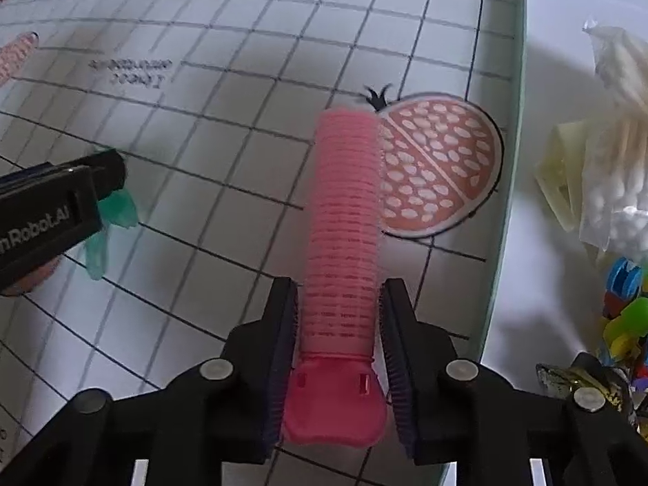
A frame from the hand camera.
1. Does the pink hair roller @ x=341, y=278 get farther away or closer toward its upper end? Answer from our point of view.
farther away
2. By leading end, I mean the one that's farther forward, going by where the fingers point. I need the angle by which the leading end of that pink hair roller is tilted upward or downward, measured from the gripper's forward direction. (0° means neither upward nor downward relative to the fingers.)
upward by 48 degrees
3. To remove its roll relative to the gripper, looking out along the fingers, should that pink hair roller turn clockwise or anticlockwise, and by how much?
turn it anticlockwise by 4 degrees
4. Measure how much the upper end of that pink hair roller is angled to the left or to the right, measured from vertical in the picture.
to the right by 3 degrees
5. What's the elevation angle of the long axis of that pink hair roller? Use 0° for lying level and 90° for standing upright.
0 degrees
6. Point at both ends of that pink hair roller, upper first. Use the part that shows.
x=348, y=109 and x=333, y=446
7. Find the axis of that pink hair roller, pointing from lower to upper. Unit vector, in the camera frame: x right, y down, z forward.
x=0.06, y=-0.95, z=0.32
